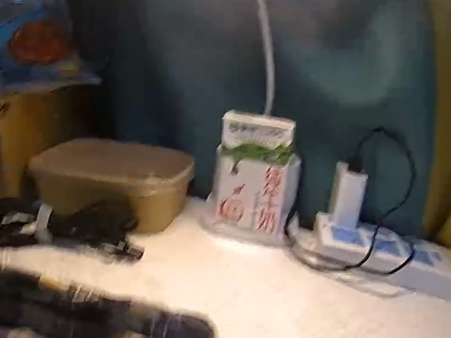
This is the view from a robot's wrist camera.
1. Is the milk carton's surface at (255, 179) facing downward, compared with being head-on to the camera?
Yes
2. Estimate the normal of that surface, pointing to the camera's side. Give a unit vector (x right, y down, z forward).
(-0.19, 0.23, -0.96)
